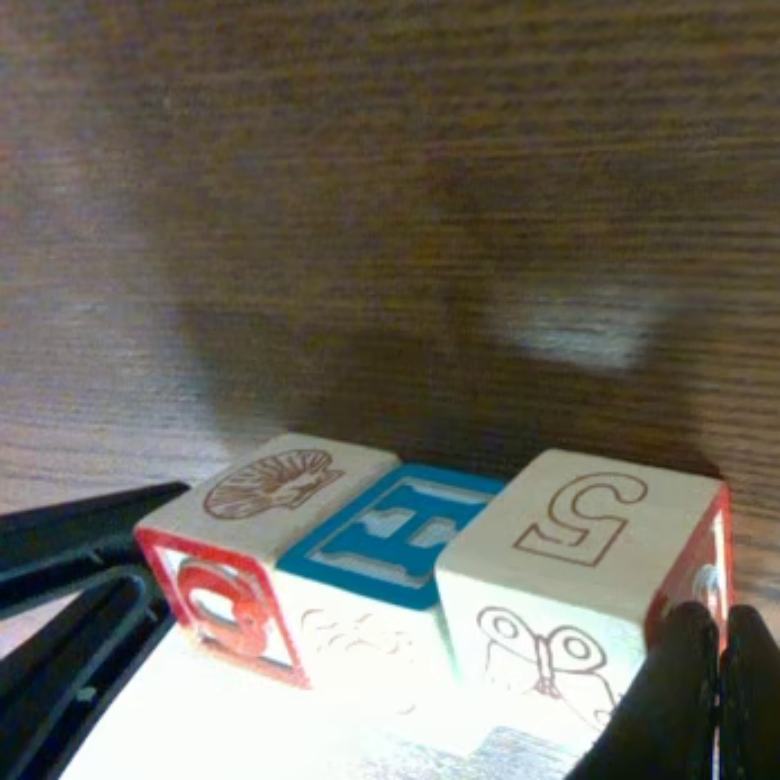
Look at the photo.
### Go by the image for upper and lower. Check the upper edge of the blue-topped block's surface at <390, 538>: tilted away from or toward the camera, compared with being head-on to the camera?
away

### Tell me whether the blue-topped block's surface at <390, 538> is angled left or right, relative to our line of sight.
left

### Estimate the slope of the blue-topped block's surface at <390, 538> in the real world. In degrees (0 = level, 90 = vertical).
87 deg

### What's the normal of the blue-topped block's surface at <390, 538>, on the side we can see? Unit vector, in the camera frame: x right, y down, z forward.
x=-0.24, y=-0.86, z=-0.45

